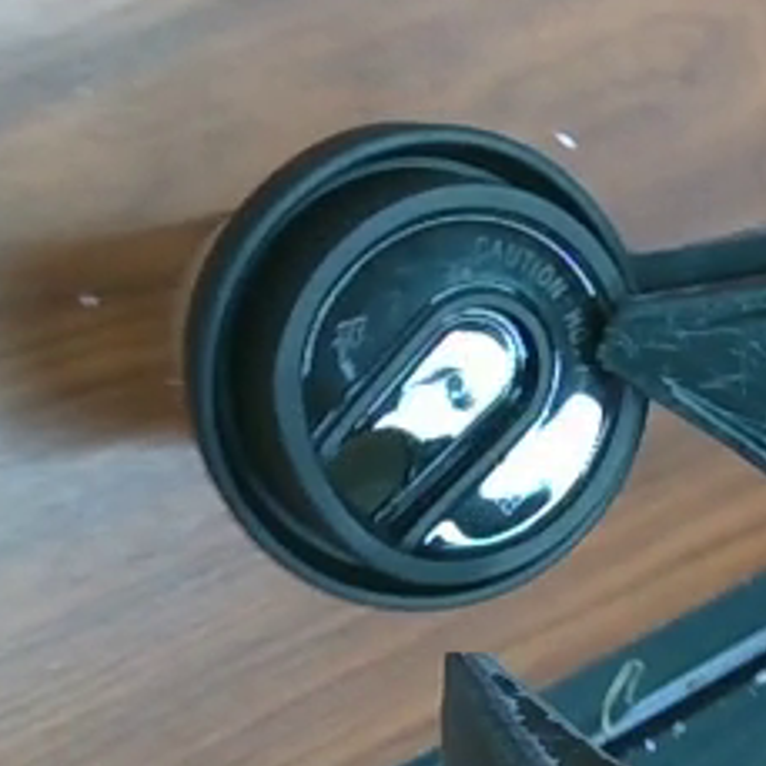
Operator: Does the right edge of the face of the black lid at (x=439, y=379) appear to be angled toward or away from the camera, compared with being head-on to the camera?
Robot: Away.
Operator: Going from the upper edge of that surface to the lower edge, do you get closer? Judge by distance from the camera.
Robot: No.
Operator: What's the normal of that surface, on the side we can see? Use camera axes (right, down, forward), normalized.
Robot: [0.39, 0.19, -0.90]
